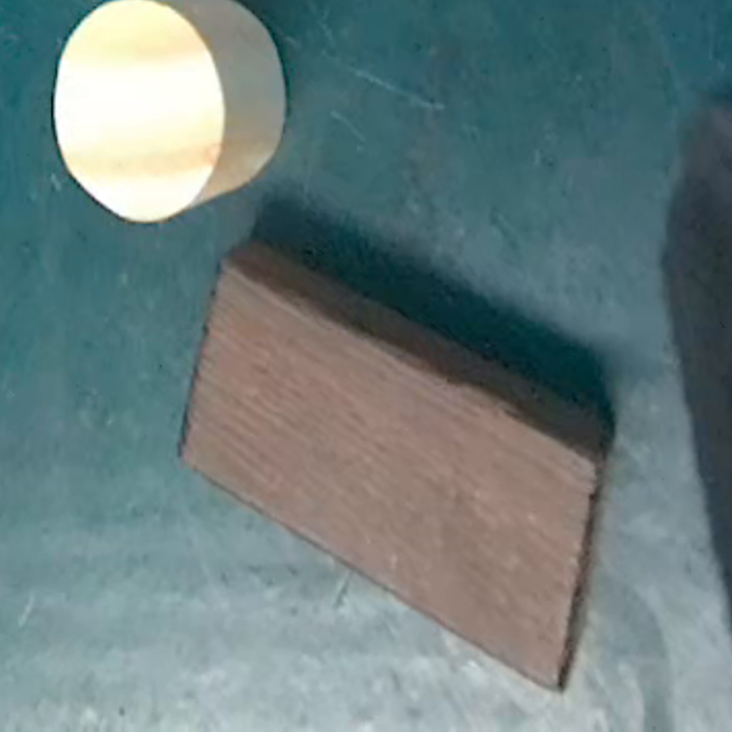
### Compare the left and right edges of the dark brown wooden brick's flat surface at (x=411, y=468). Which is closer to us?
the right edge

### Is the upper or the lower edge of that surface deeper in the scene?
the lower edge

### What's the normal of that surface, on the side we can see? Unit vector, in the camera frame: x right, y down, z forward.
[-0.28, 0.25, -0.93]

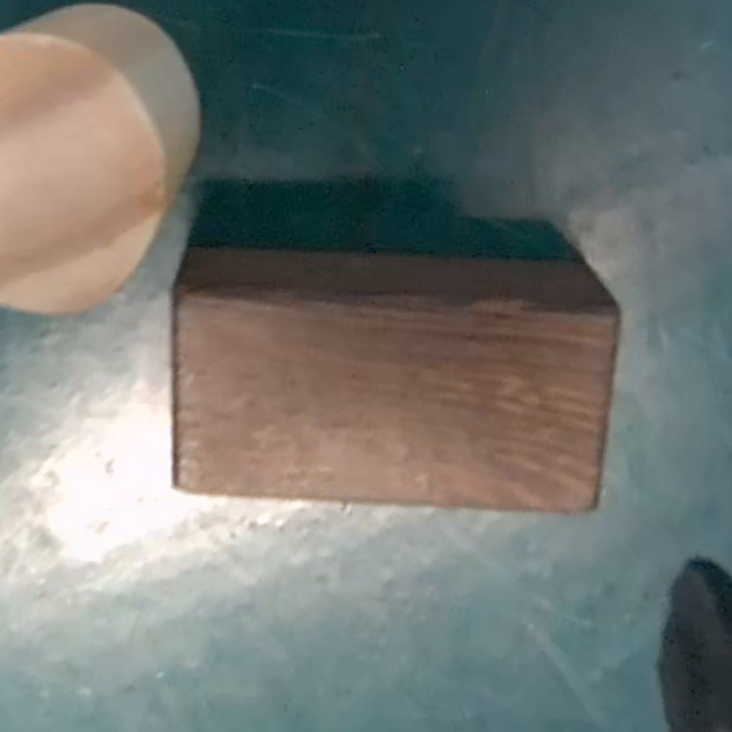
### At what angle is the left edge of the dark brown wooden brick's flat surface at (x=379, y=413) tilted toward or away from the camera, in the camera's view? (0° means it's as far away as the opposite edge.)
toward the camera by 4°

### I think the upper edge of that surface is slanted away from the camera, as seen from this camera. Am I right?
no

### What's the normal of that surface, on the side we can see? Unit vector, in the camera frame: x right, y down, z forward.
[0.05, 0.47, -0.88]

